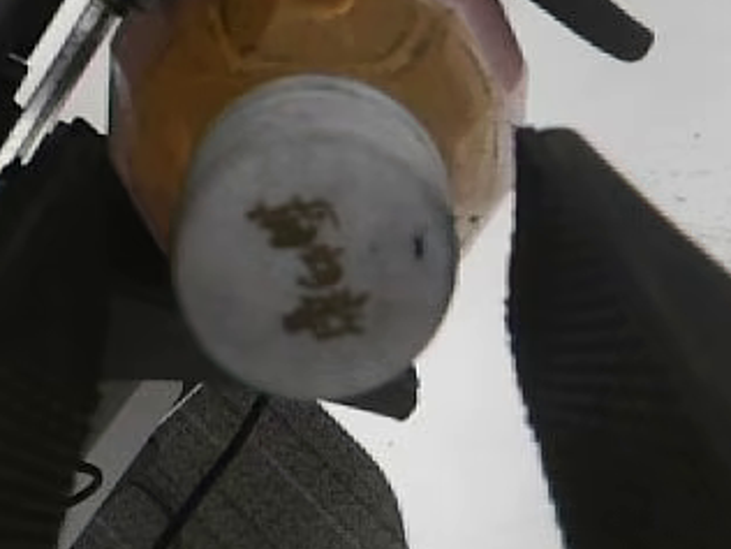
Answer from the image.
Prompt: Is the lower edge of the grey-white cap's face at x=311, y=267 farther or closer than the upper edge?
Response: Farther.

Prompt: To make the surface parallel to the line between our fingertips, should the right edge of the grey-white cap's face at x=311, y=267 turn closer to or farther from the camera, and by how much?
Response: Turn it farther from the camera by 4°.

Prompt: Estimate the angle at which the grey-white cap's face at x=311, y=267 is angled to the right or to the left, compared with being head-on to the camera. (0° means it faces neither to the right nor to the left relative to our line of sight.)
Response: Left by 3°.

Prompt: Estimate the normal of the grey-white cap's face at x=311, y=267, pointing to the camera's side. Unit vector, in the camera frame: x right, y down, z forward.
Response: x=0.00, y=0.35, z=-0.94

